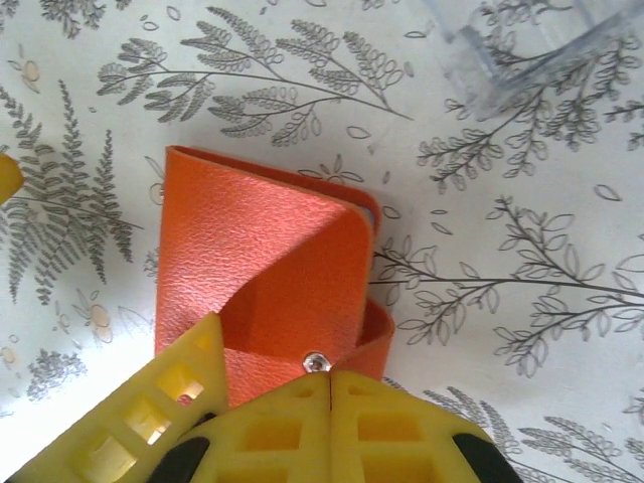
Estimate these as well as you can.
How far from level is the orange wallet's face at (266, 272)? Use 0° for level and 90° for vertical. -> 4°.
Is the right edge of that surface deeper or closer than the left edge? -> Closer.
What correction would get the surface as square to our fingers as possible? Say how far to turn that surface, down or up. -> Turn it down by 10°.
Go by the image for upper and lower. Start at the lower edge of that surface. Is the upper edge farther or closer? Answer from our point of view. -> Closer.
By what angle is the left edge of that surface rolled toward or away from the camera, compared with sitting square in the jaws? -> Away by 26°.
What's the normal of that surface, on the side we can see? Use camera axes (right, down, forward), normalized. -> [-0.44, 0.23, -0.87]
